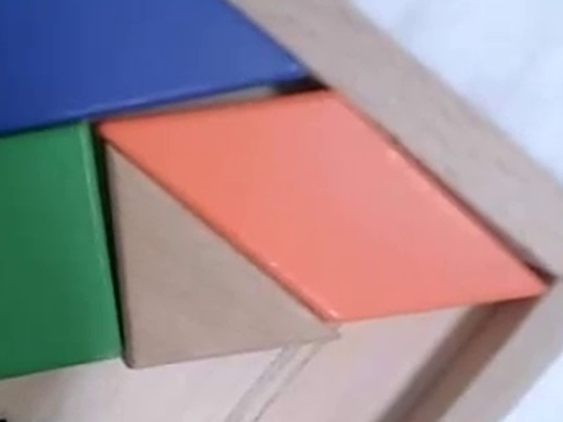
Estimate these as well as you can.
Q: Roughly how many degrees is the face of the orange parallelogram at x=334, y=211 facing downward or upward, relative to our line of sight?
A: down by 7 deg
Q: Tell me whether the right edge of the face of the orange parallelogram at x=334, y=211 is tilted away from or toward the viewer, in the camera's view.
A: away
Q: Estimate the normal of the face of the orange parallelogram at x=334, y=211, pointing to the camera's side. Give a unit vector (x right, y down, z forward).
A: (0.33, 0.11, -0.94)
